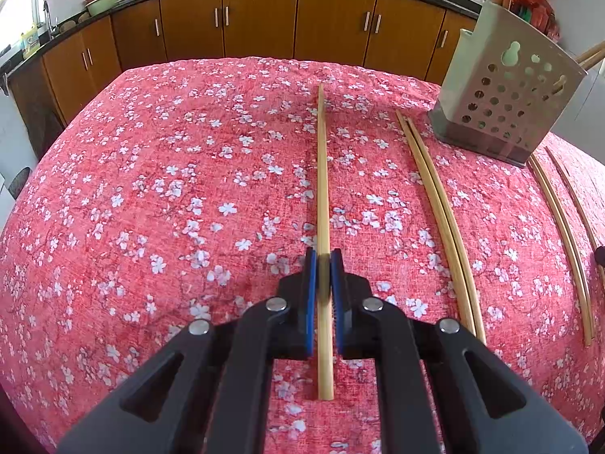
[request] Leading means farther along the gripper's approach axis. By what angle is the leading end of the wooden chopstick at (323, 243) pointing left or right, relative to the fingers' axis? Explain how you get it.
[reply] Ends: upper (320, 84); lower (326, 400)
Axis, lower to upper (right, down, forward): (0.03, -0.85, 0.52)
Fingers: (0.06, -0.38, 0.92)
Result: Left by 1°
